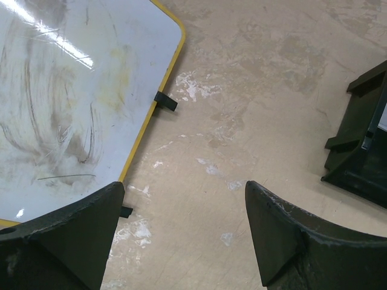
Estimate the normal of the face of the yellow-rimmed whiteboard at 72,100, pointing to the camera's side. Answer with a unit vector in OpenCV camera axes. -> (0.53, 0.07, -0.84)
